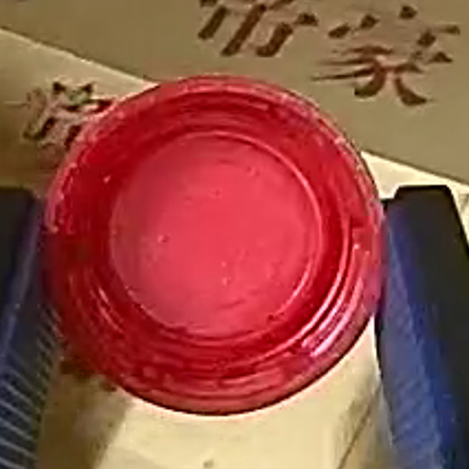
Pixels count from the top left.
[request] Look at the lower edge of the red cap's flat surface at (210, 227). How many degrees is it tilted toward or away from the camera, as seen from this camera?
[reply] toward the camera by 11°
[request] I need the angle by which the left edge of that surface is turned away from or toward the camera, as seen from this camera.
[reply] away from the camera by 7°
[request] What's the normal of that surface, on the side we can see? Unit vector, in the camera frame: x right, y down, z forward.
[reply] x=-0.11, y=-0.18, z=-0.98
